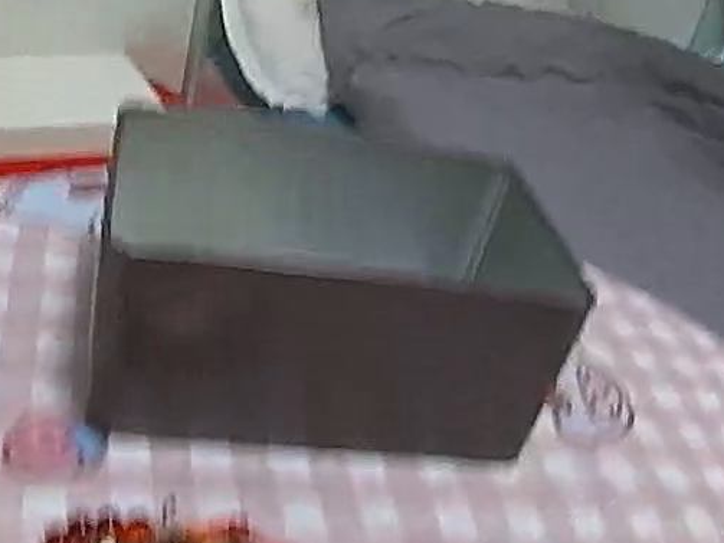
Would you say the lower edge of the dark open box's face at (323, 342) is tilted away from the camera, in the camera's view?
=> yes
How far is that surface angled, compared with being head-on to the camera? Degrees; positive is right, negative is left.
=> 10
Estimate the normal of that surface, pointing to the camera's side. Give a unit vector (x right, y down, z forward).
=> x=0.17, y=0.55, z=-0.82
